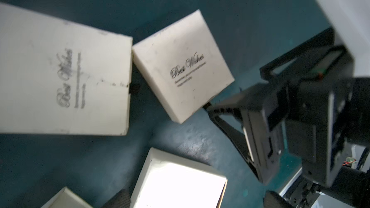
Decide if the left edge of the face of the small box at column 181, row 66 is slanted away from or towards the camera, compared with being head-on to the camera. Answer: towards the camera
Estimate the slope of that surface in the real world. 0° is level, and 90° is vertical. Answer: 1 degree
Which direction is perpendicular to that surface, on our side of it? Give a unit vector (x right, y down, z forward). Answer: (0.29, -0.02, -0.96)
